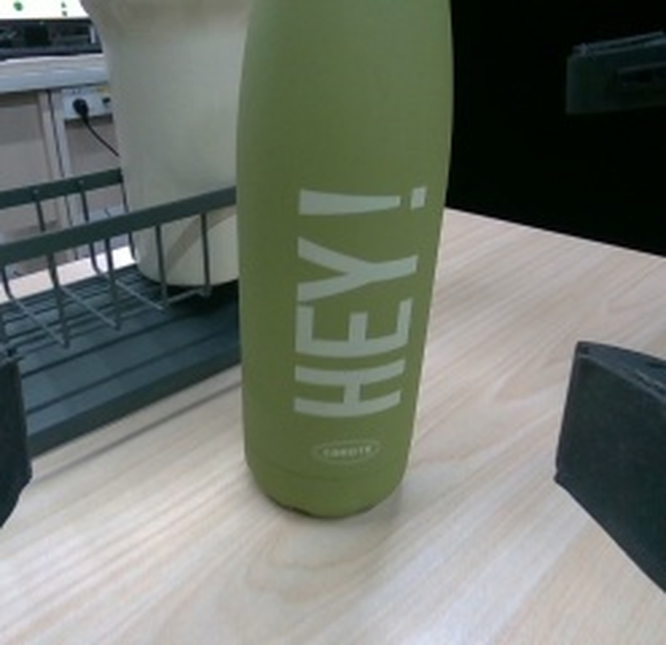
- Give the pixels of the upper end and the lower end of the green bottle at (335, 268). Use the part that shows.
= (355, 0) and (317, 515)
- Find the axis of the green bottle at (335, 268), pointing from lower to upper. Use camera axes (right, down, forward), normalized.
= x=0.07, y=-0.89, z=-0.45
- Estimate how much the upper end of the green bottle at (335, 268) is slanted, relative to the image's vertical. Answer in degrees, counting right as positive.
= 4
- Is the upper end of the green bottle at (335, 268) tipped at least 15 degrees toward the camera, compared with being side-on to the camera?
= Yes
